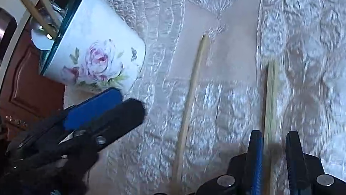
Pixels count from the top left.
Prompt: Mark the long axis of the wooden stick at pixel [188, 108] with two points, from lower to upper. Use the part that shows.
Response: [175, 183] and [206, 34]

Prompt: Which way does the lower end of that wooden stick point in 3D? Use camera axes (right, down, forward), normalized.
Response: (-0.24, 0.94, -0.23)

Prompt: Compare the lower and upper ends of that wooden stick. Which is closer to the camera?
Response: lower

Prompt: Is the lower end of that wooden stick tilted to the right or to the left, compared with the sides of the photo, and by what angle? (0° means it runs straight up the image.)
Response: left by 12°

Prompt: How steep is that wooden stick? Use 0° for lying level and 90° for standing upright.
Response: 1°

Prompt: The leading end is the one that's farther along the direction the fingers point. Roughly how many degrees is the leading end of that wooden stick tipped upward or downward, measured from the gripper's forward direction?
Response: up by 53°

